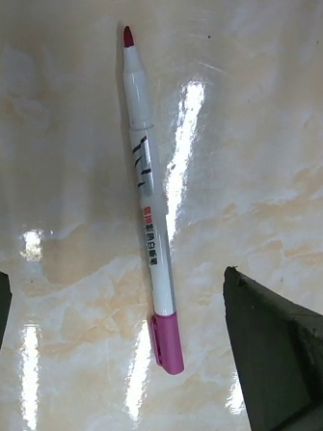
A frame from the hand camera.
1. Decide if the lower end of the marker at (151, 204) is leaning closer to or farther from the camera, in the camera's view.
farther
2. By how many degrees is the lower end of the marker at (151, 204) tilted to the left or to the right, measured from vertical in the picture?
7 deg right
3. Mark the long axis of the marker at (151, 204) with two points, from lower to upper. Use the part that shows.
(172, 374) and (130, 25)
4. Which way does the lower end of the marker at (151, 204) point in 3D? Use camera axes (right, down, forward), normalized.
x=0.10, y=0.90, z=0.43
